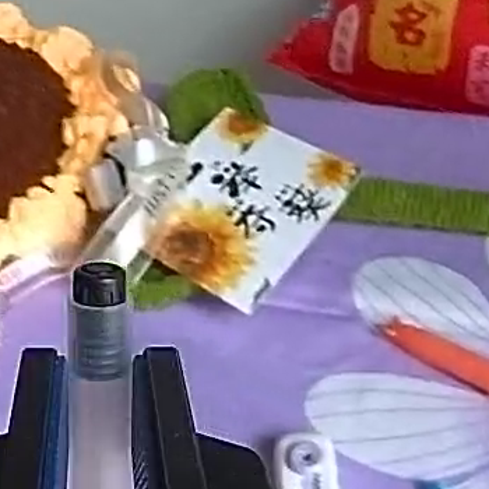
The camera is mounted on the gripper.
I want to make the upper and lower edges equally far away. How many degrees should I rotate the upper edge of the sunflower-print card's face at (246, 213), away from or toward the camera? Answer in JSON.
{"turn": "toward", "degrees": 40}
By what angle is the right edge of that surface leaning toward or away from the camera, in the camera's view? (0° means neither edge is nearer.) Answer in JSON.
{"direction": "away", "degrees": 1}
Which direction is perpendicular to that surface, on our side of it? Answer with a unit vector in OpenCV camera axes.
x=0.02, y=-0.62, z=-0.78
